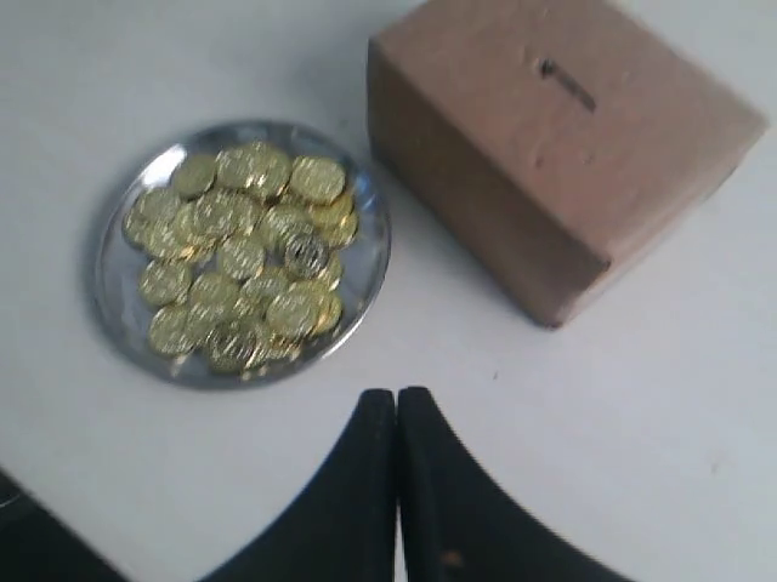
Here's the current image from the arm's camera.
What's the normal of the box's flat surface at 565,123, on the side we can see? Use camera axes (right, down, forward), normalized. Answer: x=-0.01, y=-0.39, z=-0.92
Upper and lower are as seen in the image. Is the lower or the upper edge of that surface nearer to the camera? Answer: the lower edge
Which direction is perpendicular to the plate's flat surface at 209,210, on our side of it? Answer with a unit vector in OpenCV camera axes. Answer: x=-0.02, y=-0.35, z=-0.94
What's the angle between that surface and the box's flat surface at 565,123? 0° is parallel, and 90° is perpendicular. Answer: 2°
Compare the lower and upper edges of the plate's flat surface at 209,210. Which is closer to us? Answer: the lower edge
